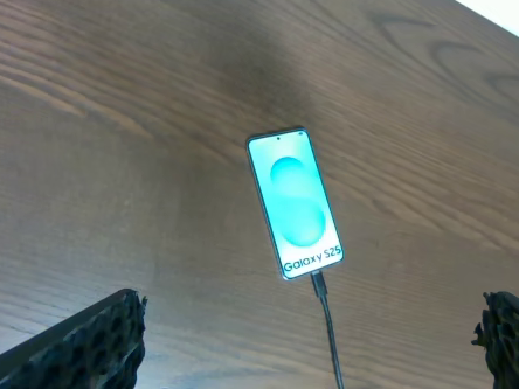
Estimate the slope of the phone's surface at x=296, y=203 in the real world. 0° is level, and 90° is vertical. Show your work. Normal (right, down, forward): [0.21, -0.16, -0.96]
Up: [0.26, -0.17, -0.95]
Result: 3°.
